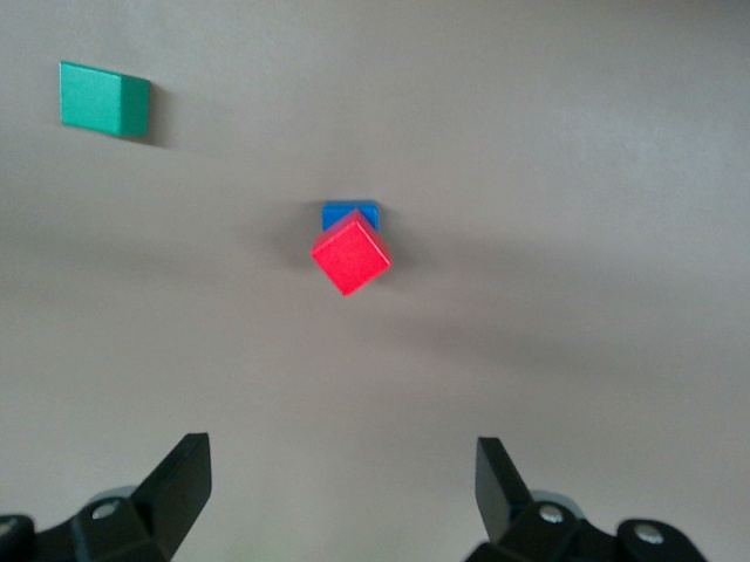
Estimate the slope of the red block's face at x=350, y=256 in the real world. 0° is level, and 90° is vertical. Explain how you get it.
Normal (right, down, forward): [-0.05, 0.34, -0.94]
Up: [0.03, 0.31, -0.95]
Result: 5°.

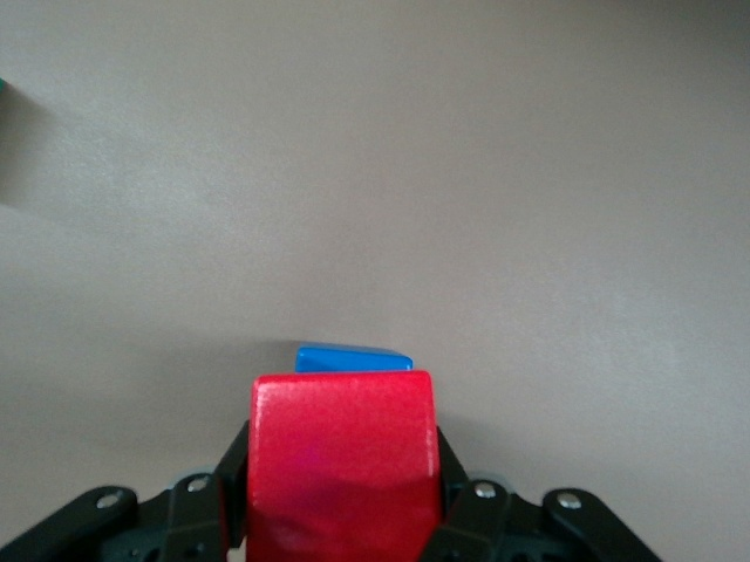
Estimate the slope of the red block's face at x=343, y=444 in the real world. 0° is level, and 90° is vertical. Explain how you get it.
Normal (right, down, forward): [0.00, -0.23, -0.97]
Up: [0.15, -0.07, -0.99]
Result: 12°.

